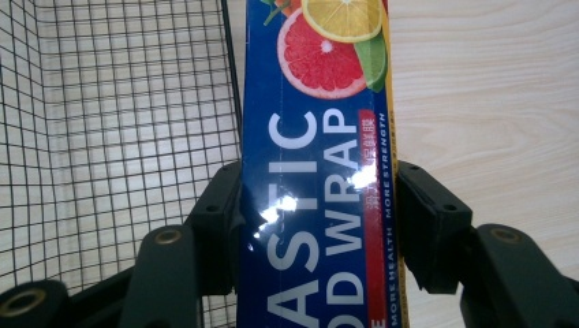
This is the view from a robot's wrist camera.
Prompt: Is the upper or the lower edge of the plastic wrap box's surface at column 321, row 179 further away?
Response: the upper edge

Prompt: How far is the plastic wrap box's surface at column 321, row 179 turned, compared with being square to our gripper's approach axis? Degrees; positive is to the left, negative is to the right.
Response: -4

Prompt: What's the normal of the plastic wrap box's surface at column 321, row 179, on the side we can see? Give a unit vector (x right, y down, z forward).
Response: (0.06, -0.23, -0.97)

